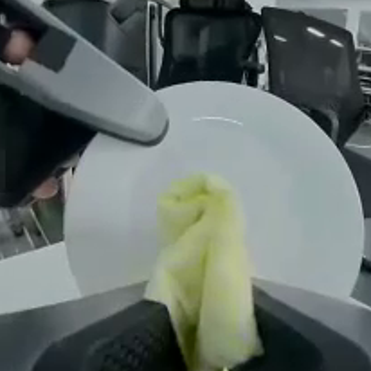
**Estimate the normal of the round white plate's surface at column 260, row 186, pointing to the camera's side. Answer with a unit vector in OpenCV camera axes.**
x=0.03, y=-0.12, z=-0.99

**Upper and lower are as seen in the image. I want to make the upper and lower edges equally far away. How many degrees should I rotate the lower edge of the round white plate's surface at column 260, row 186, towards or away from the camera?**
Turn it away from the camera by 7 degrees

